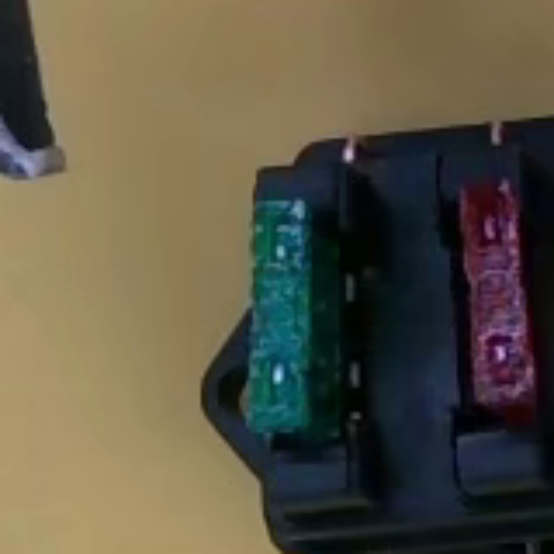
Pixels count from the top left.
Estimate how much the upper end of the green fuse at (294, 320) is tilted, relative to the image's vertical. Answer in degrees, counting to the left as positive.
0

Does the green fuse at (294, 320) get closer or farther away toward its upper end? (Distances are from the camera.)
Farther away.

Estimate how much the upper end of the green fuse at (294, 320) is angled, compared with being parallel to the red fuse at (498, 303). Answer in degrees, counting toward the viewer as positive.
0

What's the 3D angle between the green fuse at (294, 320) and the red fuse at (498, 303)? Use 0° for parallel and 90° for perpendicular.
2°.

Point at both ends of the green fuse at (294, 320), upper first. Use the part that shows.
(295, 202) and (293, 440)

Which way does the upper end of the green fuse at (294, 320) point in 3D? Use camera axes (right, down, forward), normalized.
(0.01, -0.96, 0.27)

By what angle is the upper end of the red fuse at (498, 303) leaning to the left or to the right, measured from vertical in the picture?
4° left.

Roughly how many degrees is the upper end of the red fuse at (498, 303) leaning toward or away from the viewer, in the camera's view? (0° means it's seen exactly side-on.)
14° away.

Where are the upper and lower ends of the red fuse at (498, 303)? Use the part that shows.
(489, 181) and (507, 426)

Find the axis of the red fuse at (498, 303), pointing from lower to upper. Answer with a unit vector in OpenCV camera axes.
(-0.03, -0.96, 0.26)

